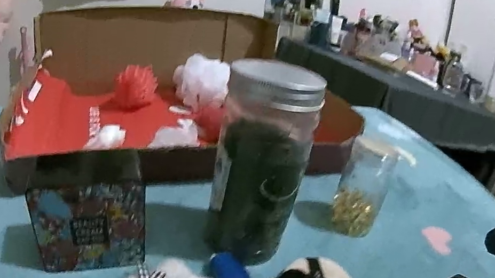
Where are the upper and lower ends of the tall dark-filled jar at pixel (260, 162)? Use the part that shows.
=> (283, 62) and (234, 260)
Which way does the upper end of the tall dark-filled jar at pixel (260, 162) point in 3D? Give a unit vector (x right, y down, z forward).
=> x=0.20, y=-0.90, z=-0.38
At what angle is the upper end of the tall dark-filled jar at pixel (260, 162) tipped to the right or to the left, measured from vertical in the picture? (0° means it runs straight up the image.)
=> Right by 14°
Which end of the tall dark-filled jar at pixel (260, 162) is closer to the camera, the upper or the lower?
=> Upper
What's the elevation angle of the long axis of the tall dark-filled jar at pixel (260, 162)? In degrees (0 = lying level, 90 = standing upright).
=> 89°
